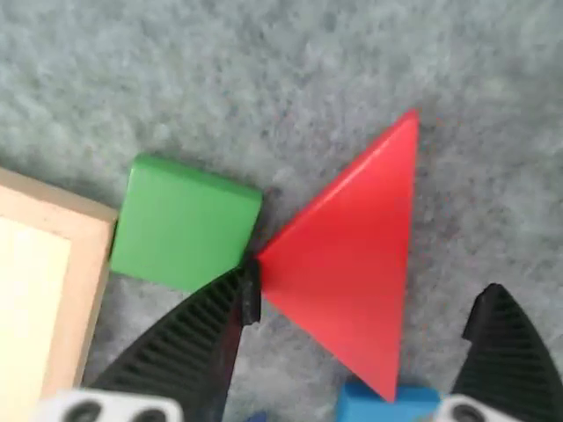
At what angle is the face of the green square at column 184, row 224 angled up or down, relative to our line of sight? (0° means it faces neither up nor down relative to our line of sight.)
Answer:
Down by 27 degrees.
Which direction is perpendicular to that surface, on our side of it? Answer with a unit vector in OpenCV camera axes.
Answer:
x=-0.04, y=0.40, z=-0.91
